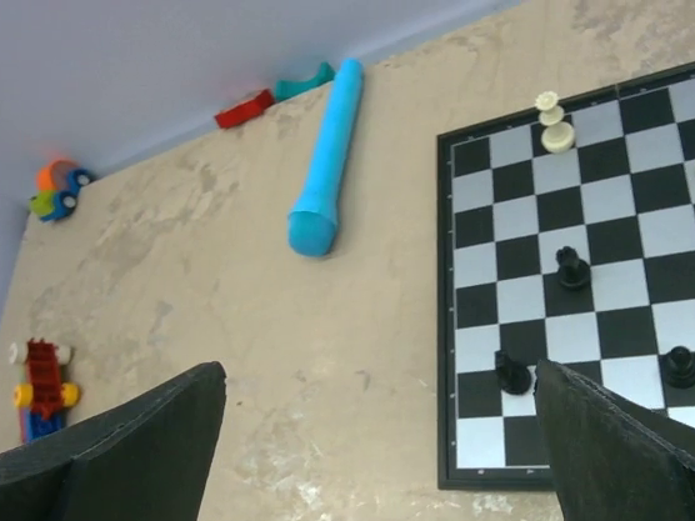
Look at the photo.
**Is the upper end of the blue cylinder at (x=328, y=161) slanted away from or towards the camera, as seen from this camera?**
Away

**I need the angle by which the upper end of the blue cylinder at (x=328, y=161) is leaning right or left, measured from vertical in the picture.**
Right by 14 deg

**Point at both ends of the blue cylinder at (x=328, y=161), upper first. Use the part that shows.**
(x=354, y=60) and (x=305, y=256)

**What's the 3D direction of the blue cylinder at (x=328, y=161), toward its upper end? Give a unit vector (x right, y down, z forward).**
x=0.19, y=-0.87, z=0.45

